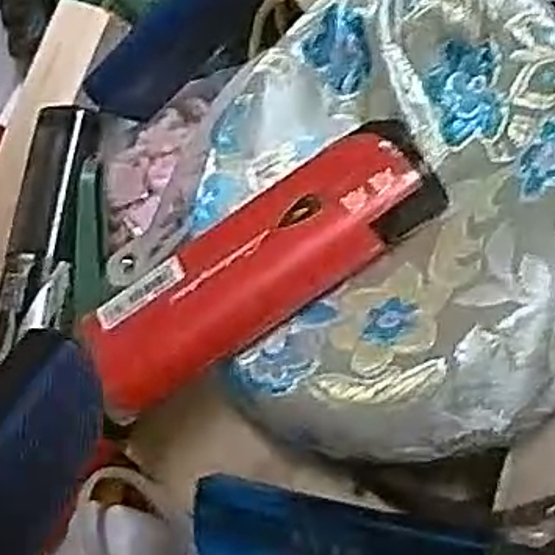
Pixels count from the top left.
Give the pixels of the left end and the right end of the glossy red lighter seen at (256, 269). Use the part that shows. (91, 386) and (421, 150)
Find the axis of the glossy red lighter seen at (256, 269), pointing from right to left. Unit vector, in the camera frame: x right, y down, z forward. (-0.81, 0.58, 0.10)
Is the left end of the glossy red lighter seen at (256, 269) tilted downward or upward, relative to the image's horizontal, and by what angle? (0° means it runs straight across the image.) 35° down
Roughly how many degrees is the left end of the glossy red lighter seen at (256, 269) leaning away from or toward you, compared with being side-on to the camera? 7° away
